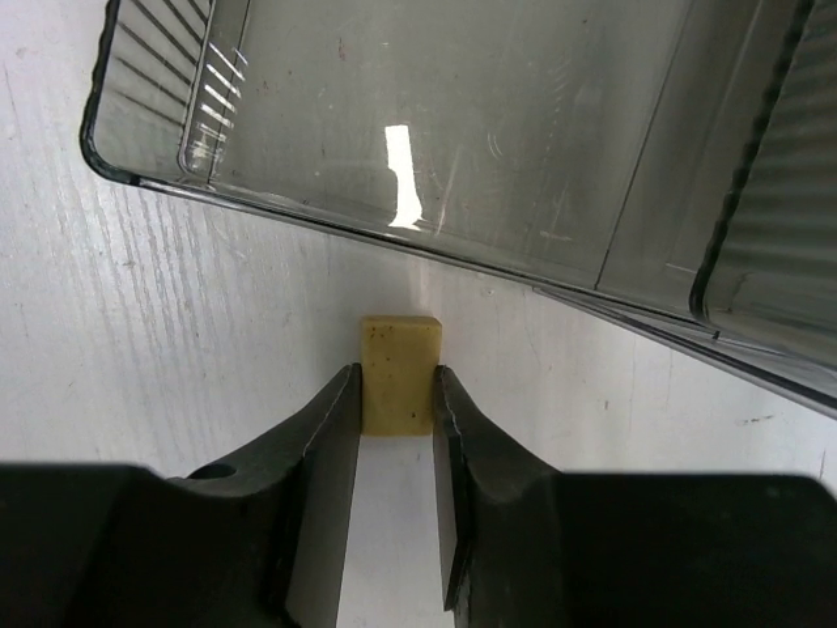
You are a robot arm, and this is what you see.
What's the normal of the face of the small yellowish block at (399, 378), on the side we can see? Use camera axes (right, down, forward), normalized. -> x=0.11, y=0.16, z=-0.98
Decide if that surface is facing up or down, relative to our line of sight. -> down
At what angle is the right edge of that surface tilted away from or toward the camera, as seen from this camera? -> 4° away from the camera
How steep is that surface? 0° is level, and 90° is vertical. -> 5°
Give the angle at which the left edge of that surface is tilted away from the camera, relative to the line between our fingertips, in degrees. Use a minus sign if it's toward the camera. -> -6
